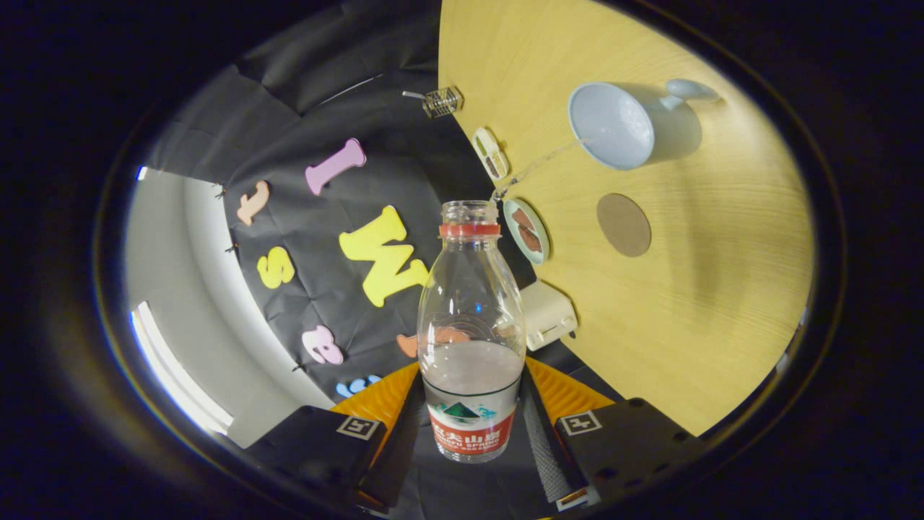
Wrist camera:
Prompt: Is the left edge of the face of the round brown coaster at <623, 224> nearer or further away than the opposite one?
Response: Further away

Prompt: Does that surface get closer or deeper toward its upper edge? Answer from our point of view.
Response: Closer

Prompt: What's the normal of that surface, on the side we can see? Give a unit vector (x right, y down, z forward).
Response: [-0.90, 0.44, -0.03]

